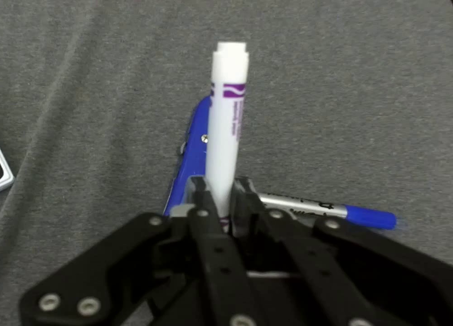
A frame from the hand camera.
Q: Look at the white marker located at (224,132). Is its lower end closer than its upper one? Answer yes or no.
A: no
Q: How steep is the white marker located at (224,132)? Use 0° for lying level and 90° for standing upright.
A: 40 degrees
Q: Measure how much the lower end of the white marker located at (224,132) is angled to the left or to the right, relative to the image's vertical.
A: left by 6 degrees
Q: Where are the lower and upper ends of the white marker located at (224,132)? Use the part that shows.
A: (216,217) and (234,42)
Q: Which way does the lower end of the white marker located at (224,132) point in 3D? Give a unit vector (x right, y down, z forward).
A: [-0.10, 0.94, 0.32]
